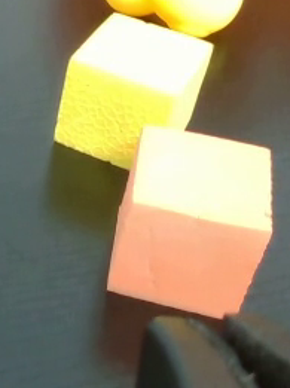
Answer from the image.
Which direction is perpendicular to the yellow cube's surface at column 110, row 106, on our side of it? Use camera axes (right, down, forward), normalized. (-0.36, 0.54, -0.76)
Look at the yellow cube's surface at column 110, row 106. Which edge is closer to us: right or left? right
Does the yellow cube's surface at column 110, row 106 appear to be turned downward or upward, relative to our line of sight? down
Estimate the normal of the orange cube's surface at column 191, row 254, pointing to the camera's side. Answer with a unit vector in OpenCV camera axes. (-0.13, 0.58, -0.80)
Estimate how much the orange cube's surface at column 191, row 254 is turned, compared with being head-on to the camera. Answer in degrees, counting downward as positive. 39
